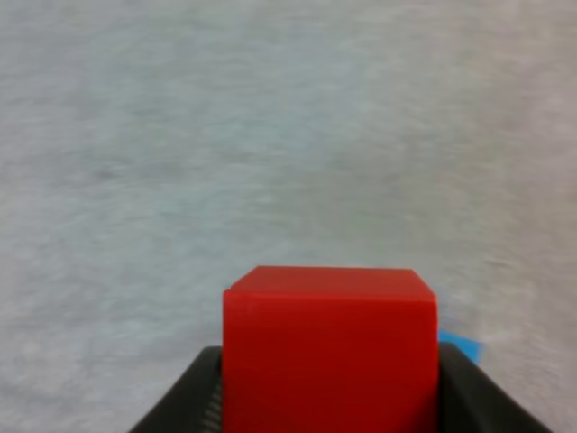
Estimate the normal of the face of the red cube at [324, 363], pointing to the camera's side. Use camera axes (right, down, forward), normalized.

(-0.01, -0.08, -1.00)

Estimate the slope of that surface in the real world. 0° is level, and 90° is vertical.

2°.

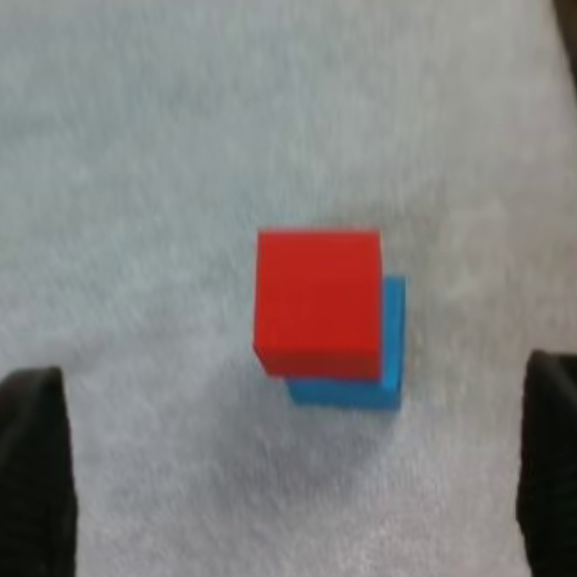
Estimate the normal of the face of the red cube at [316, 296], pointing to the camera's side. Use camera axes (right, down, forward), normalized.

(-0.08, -0.29, -0.95)

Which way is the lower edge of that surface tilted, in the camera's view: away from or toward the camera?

Toward.

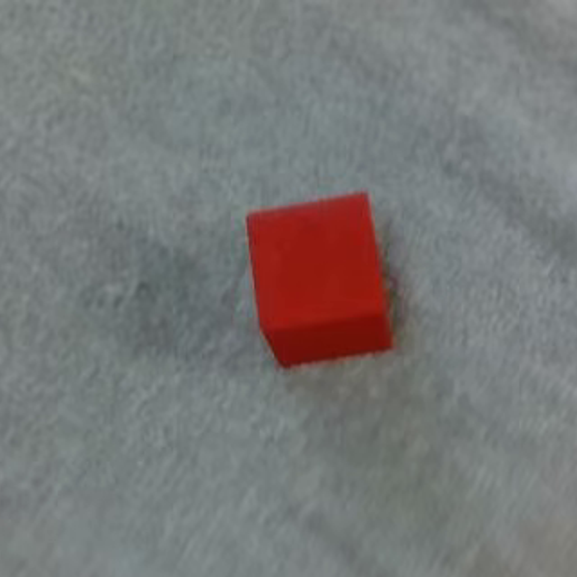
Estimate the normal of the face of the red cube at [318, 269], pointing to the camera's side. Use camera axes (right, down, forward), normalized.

(-0.14, -0.35, -0.93)

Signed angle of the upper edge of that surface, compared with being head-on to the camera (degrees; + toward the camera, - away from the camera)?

-22

